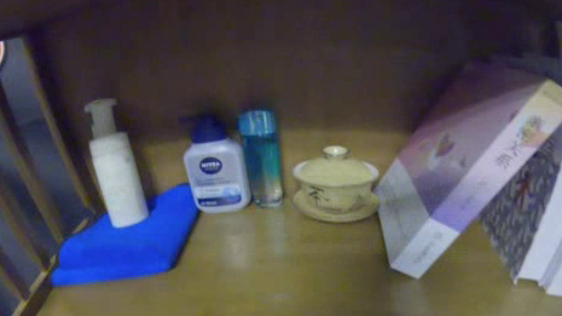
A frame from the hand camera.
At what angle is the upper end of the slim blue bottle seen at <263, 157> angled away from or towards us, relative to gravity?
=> towards by 8 degrees
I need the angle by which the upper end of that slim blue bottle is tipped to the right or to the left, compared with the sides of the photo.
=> left by 8 degrees
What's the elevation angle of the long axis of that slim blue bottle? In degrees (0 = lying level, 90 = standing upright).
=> 82 degrees
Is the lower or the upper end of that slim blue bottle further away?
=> lower
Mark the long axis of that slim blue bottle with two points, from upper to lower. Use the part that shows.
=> <256, 108> and <270, 208>
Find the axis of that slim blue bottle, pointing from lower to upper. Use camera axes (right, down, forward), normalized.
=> [-0.07, -0.87, -0.49]
